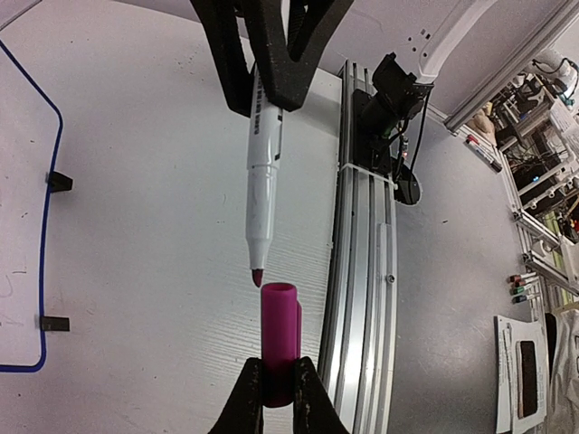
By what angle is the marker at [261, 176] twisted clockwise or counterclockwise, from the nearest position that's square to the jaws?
CW by 2°
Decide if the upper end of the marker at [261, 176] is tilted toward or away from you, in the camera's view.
away
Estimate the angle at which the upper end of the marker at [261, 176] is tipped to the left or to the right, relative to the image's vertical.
right by 2°
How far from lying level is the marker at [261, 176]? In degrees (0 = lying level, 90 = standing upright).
22°
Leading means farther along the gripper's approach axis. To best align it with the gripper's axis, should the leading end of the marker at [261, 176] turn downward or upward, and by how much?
turn it down by 59°
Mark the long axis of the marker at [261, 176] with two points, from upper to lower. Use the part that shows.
[266, 65] and [258, 287]
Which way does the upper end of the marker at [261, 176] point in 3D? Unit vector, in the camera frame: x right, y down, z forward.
(0.02, -1.00, 0.09)
